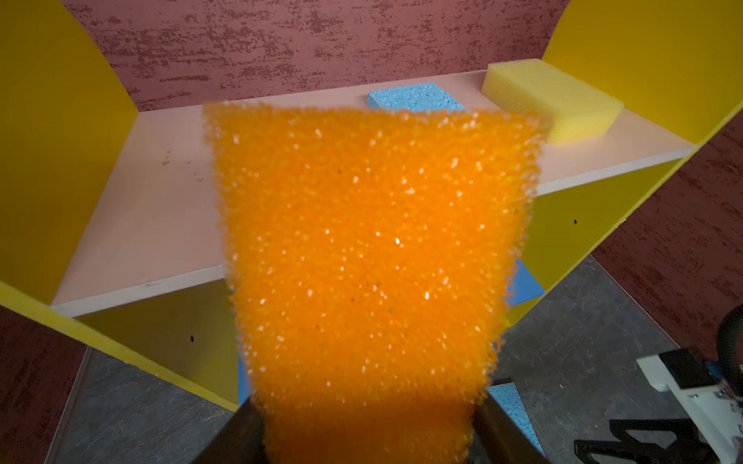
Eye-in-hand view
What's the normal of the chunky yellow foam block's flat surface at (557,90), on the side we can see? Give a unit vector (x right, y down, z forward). (0.02, -0.65, -0.76)
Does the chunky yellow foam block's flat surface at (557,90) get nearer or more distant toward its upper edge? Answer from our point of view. more distant
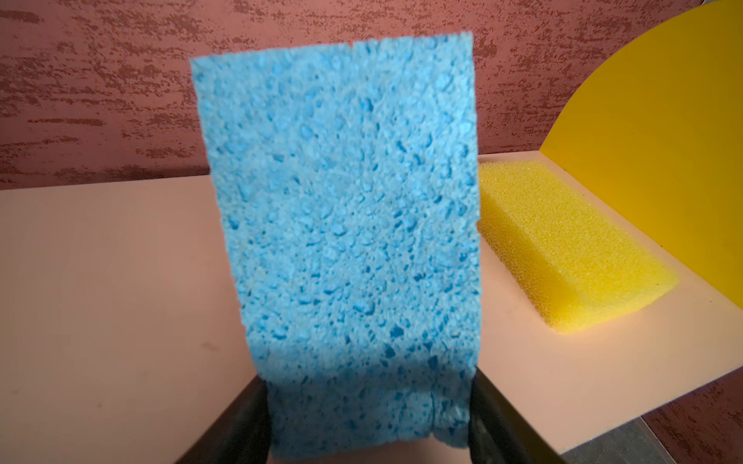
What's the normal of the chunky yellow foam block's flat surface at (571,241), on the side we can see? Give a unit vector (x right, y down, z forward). (0.10, -0.69, -0.71)
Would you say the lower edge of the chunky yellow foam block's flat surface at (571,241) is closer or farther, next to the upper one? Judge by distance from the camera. closer
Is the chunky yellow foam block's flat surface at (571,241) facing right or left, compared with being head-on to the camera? right
